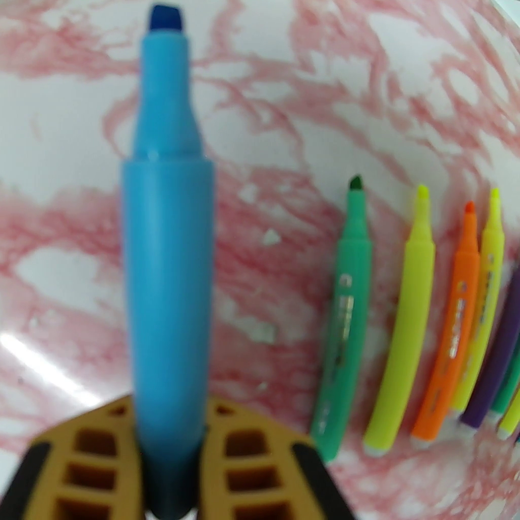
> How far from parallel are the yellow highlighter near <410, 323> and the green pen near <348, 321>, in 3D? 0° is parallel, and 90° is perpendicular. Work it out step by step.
Ends: upper <420, 185>; lower <372, 456>
Axis, lower to upper (right, down, forward): [0.13, -0.99, 0.07]
Other ends: upper <354, 175>; lower <318, 461>
Other axis, lower to upper: [0.08, -1.00, 0.06]
Result: 3°
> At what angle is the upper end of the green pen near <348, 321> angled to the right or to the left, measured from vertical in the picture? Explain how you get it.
Ends: upper <354, 175>; lower <318, 461>
Result: right by 7°
